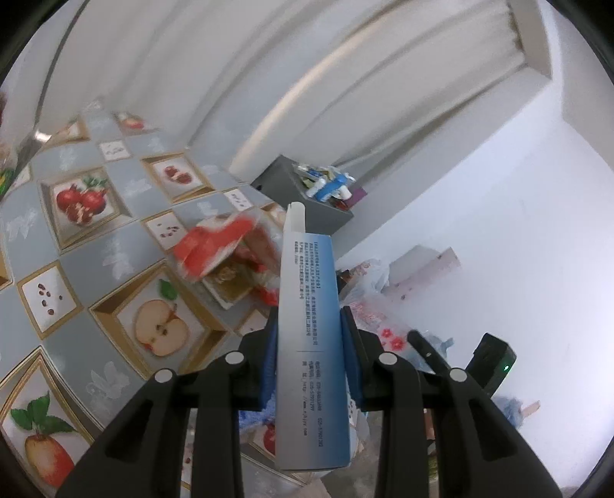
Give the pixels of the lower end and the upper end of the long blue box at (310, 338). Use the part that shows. (313, 471) and (307, 202)
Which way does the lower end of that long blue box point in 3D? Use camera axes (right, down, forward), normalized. [0.01, 0.69, -0.72]
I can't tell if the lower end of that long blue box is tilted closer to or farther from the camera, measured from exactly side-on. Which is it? closer to the camera
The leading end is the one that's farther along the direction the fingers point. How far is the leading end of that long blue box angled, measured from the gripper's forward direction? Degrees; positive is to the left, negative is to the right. 0
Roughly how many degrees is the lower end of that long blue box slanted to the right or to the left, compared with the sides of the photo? to the right by 1 degree
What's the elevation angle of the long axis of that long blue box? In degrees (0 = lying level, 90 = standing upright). 4 degrees
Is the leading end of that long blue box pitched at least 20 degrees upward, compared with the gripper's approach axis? yes
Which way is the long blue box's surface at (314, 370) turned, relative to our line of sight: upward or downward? upward
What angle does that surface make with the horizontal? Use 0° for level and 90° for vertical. 37 degrees
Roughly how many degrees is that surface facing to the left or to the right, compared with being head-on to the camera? to the right by 7 degrees
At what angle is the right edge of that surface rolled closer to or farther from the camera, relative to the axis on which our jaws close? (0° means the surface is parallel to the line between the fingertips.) farther from the camera by 5 degrees
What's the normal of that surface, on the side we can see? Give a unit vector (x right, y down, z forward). [0.10, -0.73, -0.68]
